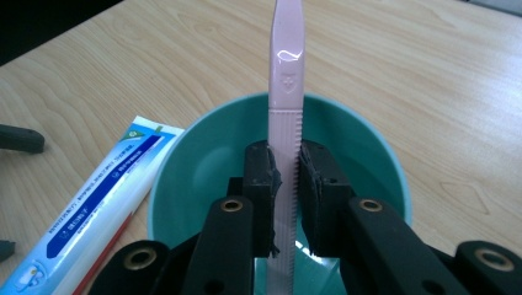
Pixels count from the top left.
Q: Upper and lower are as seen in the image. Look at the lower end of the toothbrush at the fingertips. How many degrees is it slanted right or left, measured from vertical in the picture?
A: 1 degree left
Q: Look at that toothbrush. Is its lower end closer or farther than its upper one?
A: Farther
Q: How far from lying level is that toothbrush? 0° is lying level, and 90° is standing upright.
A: 45 degrees
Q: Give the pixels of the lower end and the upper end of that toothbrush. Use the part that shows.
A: 284,294 and 288,0
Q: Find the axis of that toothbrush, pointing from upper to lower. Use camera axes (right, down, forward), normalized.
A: [0.01, 0.97, 0.23]
